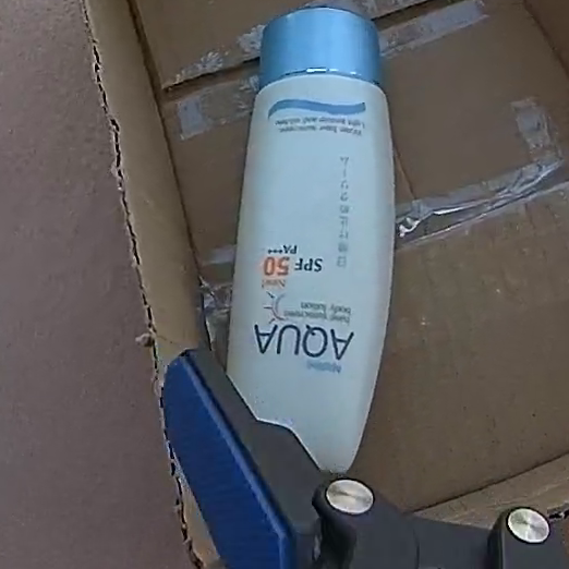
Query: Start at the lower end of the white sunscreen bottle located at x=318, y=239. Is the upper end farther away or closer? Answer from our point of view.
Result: farther away
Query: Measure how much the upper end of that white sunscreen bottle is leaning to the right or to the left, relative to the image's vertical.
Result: 3 degrees to the right
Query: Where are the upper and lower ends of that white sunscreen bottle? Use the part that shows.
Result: x=317, y=7 and x=290, y=468
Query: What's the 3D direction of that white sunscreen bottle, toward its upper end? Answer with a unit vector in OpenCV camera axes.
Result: [0.08, -0.95, 0.29]
